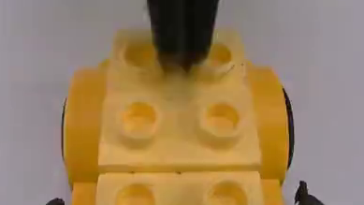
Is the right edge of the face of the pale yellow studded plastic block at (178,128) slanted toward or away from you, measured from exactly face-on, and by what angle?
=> 1 degree away.
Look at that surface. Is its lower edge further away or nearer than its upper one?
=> Nearer.
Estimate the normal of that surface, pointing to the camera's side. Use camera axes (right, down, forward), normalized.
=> [0.02, -0.49, -0.87]
